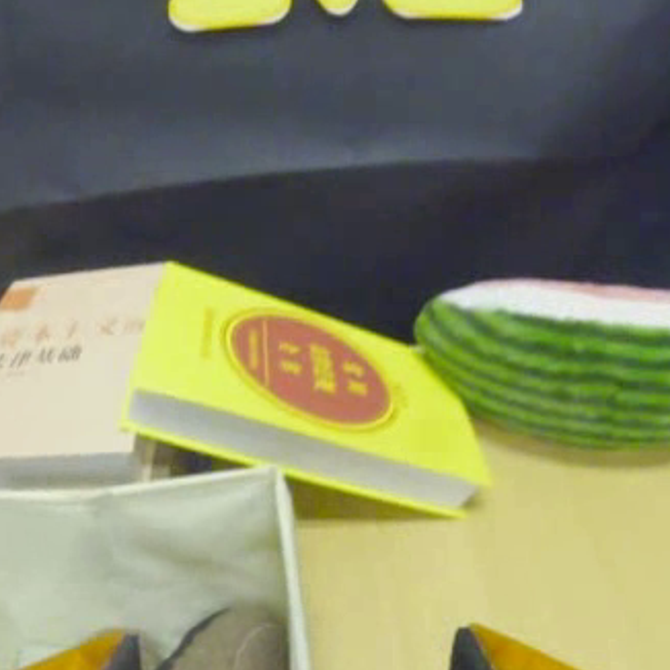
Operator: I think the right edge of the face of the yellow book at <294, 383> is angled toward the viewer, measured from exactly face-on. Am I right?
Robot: No.
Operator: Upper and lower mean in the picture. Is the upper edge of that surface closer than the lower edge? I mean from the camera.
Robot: No.
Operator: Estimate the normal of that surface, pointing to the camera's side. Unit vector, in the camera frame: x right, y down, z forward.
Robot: x=0.46, y=-0.77, z=-0.45
